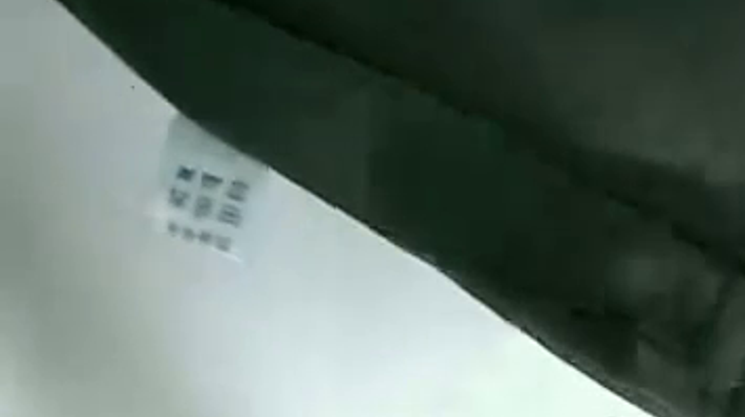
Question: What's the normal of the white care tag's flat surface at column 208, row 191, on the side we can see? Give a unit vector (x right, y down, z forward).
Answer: [-0.43, 0.41, -0.80]

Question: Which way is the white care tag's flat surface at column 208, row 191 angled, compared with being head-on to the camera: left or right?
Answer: left

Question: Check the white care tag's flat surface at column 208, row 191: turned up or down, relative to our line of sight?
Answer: down

